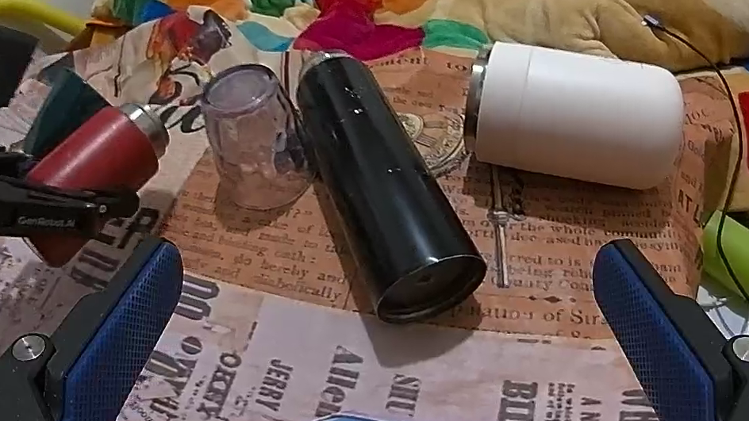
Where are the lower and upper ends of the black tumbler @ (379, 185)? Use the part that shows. (442, 311) and (318, 57)
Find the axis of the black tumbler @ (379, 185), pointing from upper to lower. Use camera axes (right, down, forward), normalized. [0.33, 0.73, -0.59]
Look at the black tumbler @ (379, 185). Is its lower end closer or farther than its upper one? Closer.
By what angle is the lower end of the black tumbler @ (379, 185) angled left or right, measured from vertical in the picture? 26 deg right.
